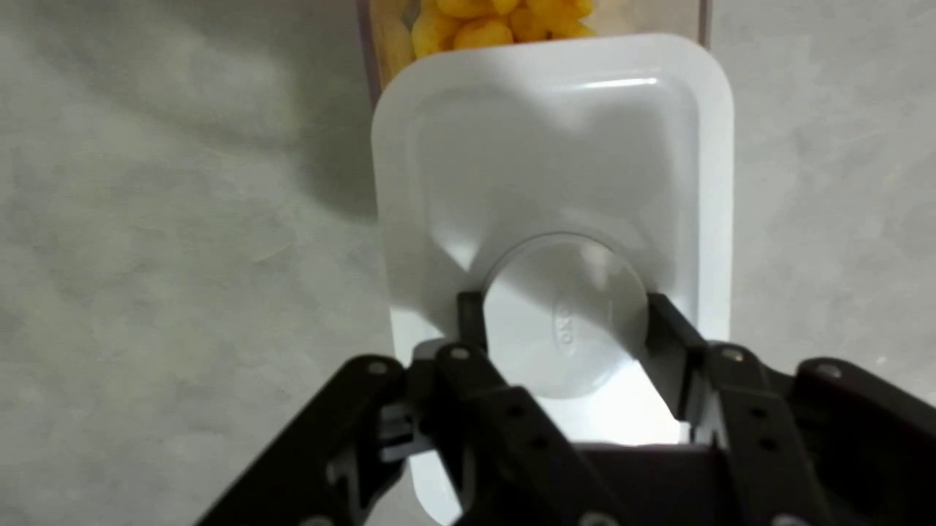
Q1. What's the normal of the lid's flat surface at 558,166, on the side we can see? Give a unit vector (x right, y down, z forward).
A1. [0.00, 0.28, -0.96]

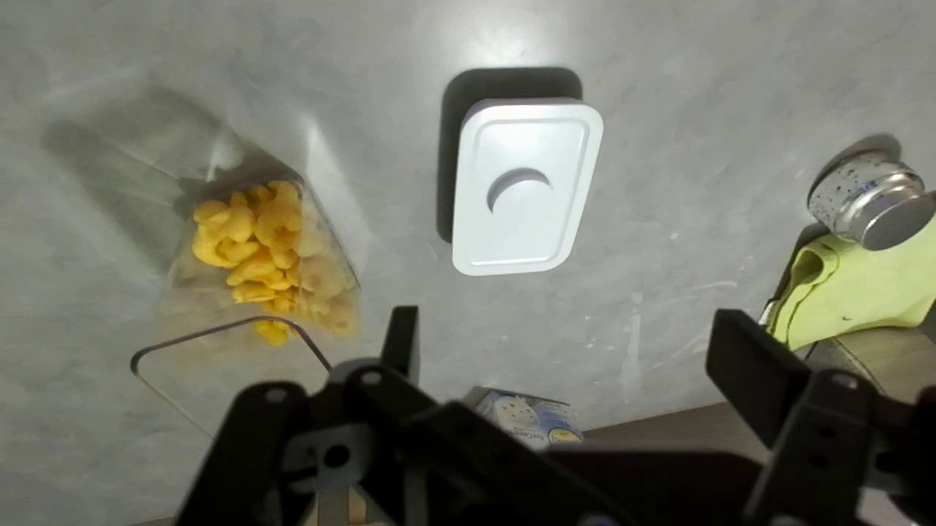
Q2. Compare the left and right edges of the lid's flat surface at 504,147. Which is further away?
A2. The right edge

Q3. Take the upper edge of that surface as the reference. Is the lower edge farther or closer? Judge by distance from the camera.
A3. Farther

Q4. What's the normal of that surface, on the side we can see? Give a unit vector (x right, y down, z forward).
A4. [0.16, 0.70, -0.69]

